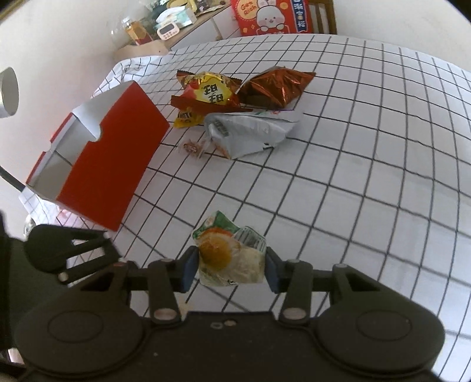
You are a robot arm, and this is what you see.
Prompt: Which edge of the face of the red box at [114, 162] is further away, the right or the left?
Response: the right edge

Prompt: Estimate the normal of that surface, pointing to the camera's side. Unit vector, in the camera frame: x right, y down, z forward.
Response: x=0.89, y=0.09, z=-0.44

